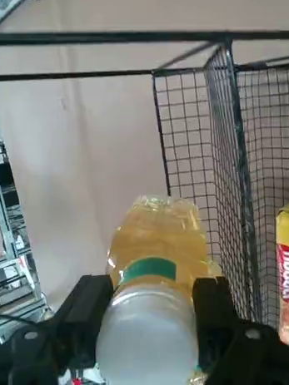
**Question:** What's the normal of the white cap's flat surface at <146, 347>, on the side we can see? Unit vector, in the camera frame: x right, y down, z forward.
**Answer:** [-0.11, 0.17, -0.98]

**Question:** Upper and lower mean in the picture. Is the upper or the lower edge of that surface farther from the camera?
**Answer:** lower

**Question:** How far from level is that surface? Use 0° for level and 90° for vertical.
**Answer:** 49°

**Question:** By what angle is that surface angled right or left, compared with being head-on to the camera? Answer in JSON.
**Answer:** {"direction": "left", "degrees": 7}

